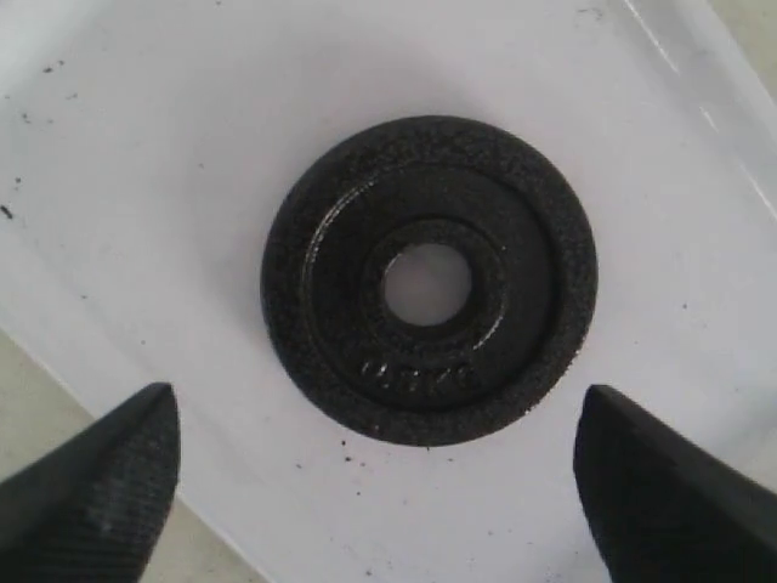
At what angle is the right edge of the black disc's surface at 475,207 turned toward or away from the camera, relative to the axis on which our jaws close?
Away from the camera by 2°

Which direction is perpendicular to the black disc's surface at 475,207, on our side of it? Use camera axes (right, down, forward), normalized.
x=0.06, y=0.26, z=-0.96

